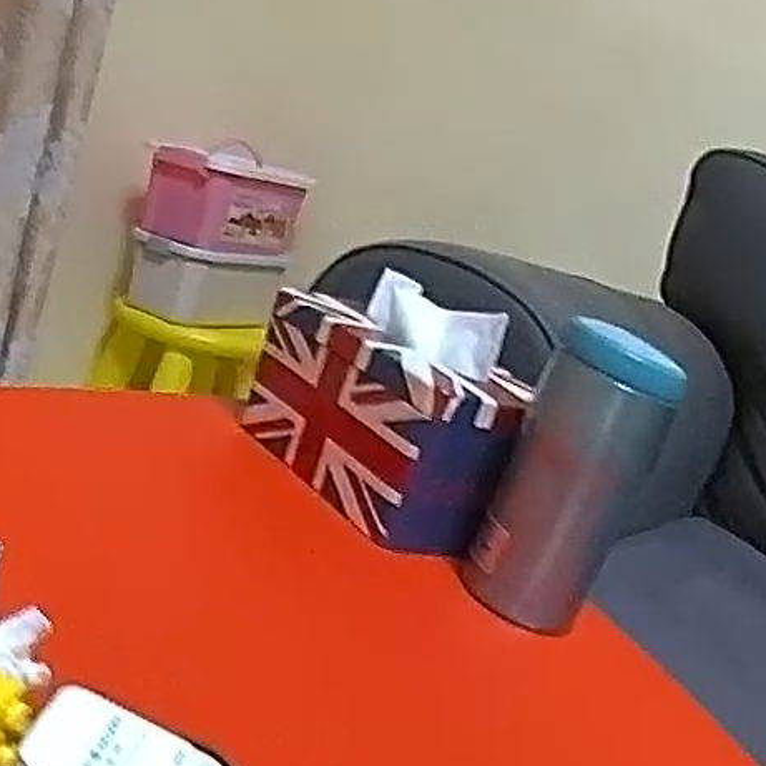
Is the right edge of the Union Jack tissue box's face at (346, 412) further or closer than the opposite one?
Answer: Closer
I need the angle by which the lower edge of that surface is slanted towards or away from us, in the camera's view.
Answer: 8 degrees towards
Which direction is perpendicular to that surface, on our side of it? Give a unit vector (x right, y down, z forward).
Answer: x=-0.76, y=-0.11, z=-0.64
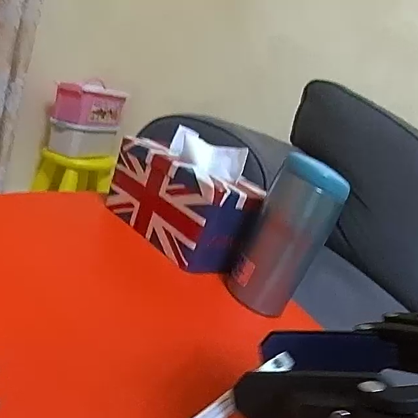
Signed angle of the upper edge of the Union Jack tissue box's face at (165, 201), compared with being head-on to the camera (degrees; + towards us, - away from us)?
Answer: -4
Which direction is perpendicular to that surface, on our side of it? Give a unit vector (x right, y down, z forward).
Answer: x=-0.68, y=-0.06, z=-0.73
